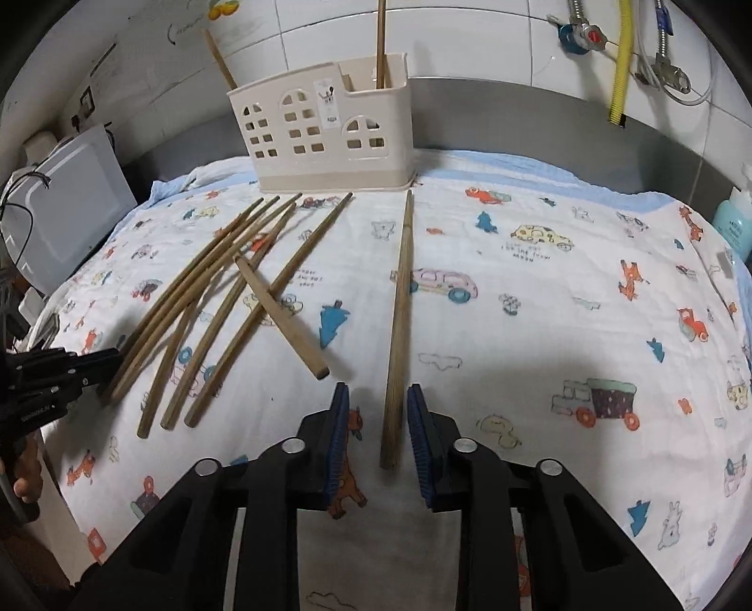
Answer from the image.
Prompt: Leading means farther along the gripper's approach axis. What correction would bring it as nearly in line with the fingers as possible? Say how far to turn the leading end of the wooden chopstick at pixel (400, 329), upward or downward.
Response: turn it 37° down

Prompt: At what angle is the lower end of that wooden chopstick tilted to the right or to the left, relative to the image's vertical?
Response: 5° left

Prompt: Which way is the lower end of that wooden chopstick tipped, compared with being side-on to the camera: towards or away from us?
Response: towards

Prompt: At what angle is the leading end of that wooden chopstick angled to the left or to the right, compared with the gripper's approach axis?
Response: 8° right

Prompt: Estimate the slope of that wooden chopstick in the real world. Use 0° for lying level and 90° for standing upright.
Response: 1°

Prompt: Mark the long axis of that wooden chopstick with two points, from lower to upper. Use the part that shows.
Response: (387, 469) and (409, 190)

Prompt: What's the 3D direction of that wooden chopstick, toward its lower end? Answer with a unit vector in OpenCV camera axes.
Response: (-0.12, 0.75, -0.65)

